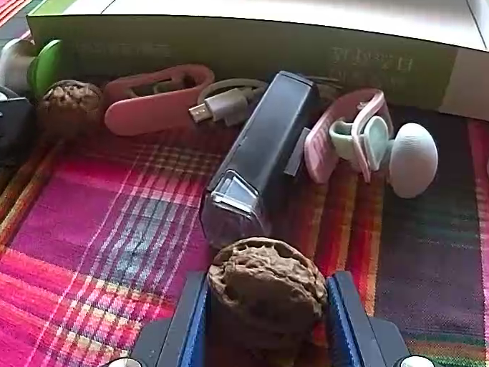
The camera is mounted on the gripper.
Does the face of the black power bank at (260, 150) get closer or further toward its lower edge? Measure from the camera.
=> closer
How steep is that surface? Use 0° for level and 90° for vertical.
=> 14 deg
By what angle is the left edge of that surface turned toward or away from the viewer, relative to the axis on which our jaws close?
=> toward by 11 deg
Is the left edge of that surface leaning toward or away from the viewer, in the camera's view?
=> toward
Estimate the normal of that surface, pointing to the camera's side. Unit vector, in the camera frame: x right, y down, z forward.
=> [0.16, -0.58, -0.80]
